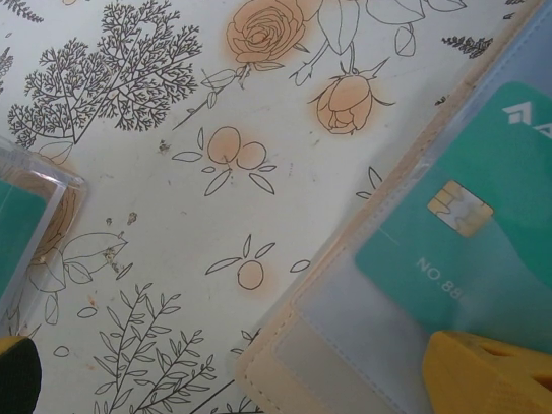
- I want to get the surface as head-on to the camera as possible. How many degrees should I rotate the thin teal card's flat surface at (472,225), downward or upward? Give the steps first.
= Normal (right, down, forward): x=-0.35, y=-0.27, z=-0.90
Result: turn it 14 deg down
